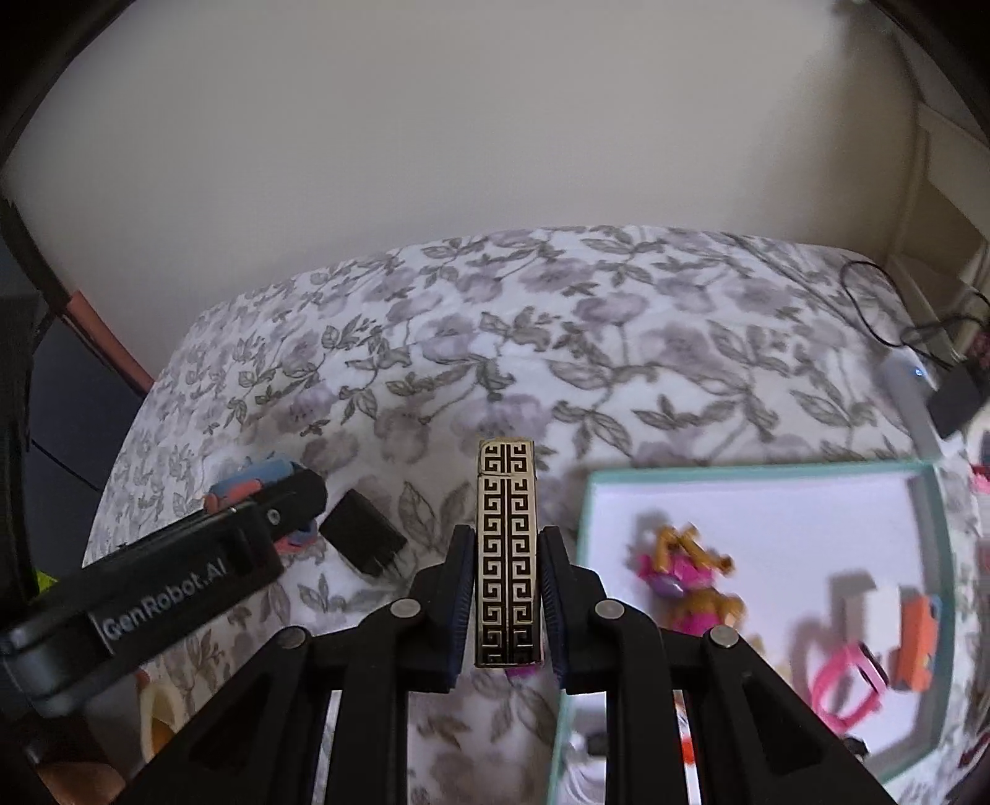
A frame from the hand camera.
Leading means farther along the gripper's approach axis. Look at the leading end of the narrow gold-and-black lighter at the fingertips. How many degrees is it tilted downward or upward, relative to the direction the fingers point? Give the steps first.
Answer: Ends: upper (504, 438); lower (510, 668)
Axis, lower to upper (right, down, forward): x=-0.01, y=-0.77, z=0.64
Fingers: x=0.02, y=-0.17, z=0.99
Result: upward by 41°
